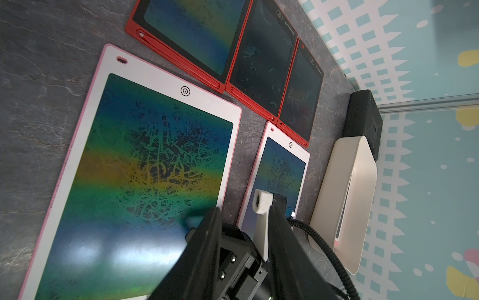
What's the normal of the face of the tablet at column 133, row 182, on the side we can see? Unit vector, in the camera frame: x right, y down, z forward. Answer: (0.63, -0.02, -0.78)
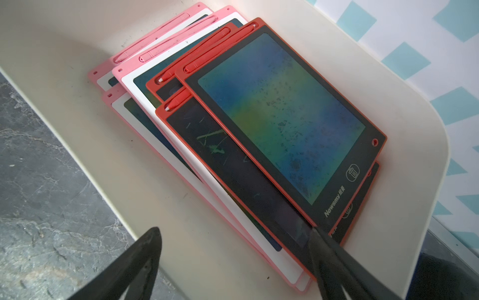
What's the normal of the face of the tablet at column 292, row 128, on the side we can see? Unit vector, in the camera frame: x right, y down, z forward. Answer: (0.17, -0.28, -0.94)
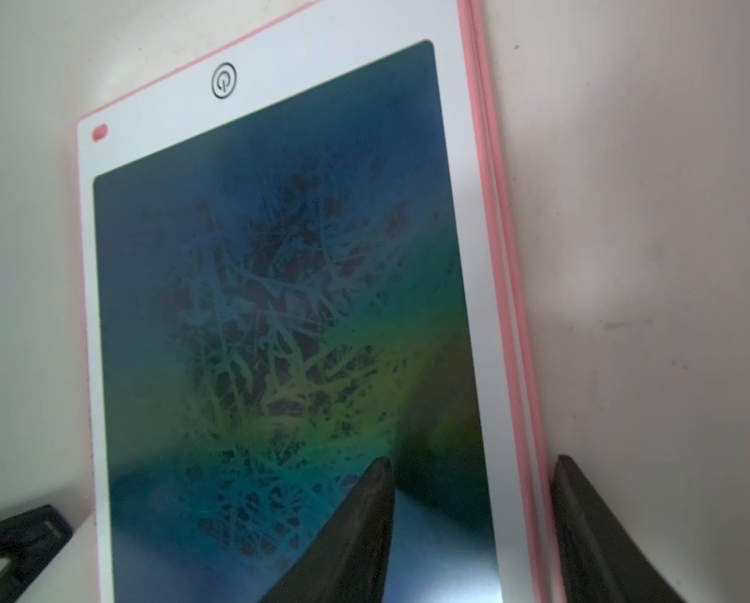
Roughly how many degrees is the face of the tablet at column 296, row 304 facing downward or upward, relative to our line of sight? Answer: 2 deg downward.
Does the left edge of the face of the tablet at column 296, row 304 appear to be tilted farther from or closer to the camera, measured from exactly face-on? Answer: Farther from the camera.
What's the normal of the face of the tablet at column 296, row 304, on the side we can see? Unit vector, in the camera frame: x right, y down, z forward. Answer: (-0.52, 0.02, -0.86)
